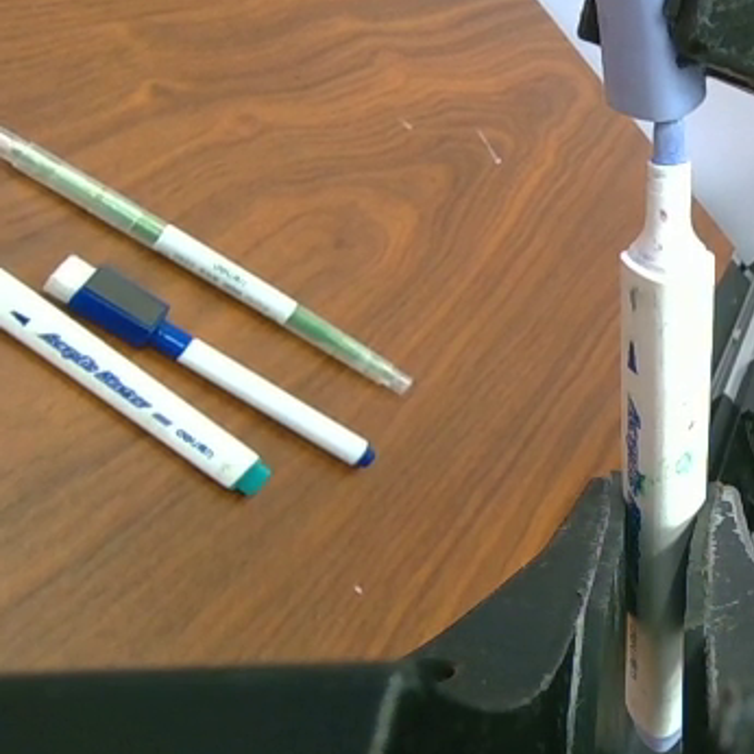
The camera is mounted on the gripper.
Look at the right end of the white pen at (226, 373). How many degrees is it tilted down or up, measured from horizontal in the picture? down by 32 deg
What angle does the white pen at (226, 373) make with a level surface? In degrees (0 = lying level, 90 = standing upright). 3 deg
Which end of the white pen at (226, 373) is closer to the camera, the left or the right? the left end
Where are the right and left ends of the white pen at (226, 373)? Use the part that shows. (372, 462) and (57, 269)
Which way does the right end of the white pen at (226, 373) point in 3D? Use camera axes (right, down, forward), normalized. x=0.77, y=0.56, z=0.30
